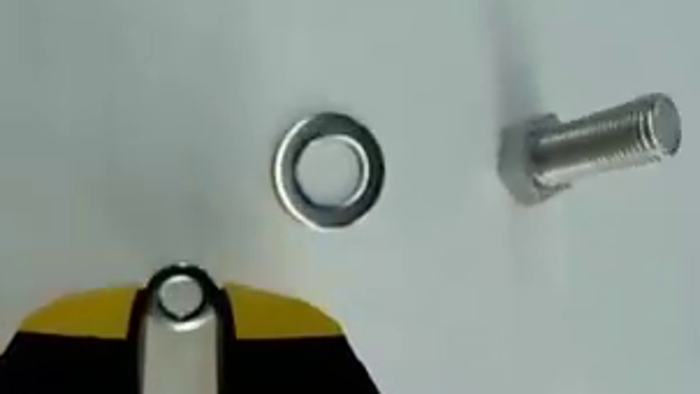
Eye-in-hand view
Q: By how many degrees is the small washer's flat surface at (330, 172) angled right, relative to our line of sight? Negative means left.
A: 18
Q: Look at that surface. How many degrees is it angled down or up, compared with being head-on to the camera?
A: 5° up
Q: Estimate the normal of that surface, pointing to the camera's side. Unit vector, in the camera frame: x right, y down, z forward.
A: x=0.35, y=-0.04, z=-0.94
